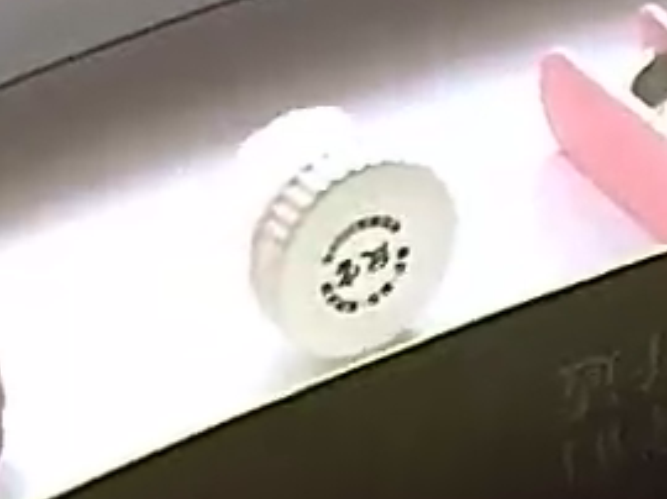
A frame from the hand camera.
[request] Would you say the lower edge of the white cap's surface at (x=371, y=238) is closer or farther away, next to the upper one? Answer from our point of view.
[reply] farther away
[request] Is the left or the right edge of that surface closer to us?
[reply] left
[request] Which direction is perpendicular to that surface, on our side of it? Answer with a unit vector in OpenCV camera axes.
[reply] x=0.49, y=0.39, z=-0.78
